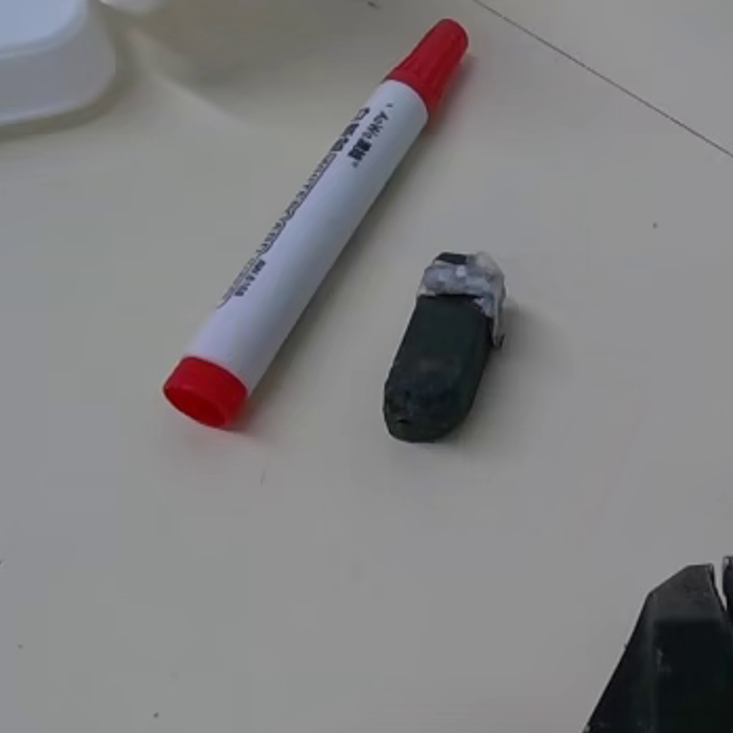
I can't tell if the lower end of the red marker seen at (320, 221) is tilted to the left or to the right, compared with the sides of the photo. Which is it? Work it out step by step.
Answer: Ends: lower (186, 414); upper (459, 25)
Result: to the left
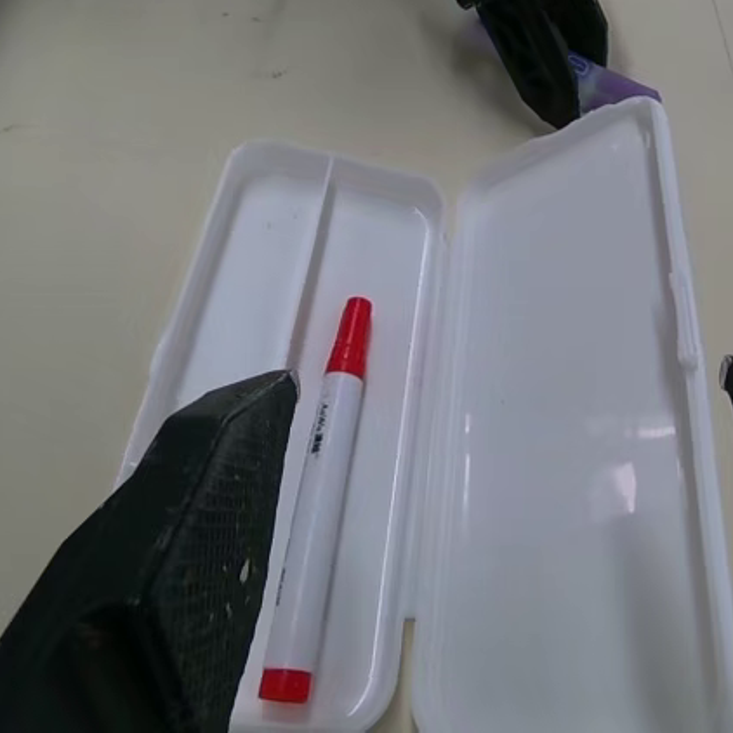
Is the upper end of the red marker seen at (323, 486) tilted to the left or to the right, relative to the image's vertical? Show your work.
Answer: Ends: upper (358, 297); lower (284, 702)
Result: to the right
